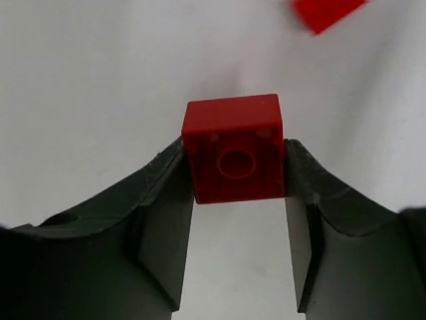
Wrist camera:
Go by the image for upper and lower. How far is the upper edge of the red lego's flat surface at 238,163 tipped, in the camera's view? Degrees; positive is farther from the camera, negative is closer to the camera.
-36
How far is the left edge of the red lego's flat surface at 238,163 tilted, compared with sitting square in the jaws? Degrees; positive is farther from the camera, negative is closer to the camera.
-1
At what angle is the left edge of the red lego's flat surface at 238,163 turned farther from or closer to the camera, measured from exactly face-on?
Farther by 1°
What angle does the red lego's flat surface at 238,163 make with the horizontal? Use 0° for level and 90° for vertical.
3°
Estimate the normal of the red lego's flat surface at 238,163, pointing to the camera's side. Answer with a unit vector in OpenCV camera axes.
[-0.07, 0.58, -0.81]
